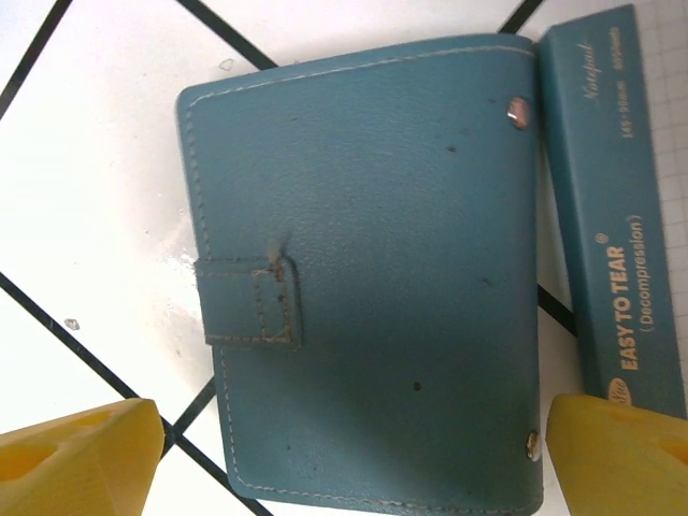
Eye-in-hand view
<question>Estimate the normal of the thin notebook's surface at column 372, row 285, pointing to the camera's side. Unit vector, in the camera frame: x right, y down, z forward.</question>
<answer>x=-0.20, y=0.11, z=-0.97</answer>
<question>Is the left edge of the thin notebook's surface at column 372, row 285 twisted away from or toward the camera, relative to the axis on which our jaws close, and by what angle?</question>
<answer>Away from the camera by 11 deg.</answer>
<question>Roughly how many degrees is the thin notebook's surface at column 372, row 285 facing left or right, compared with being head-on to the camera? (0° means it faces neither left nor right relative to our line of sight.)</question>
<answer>Left by 8 deg.</answer>
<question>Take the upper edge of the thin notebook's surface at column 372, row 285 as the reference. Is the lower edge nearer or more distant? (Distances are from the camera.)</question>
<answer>More distant.</answer>
